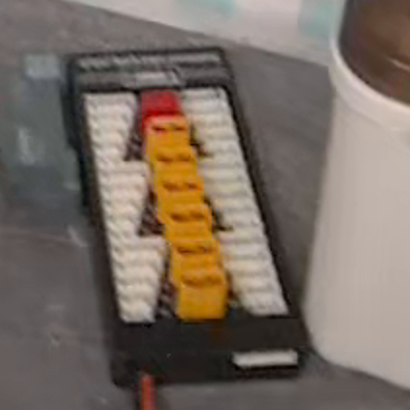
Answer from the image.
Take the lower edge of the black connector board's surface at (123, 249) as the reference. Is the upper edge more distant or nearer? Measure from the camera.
More distant
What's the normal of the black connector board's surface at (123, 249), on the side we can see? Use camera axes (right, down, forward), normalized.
[0.10, -0.65, -0.75]
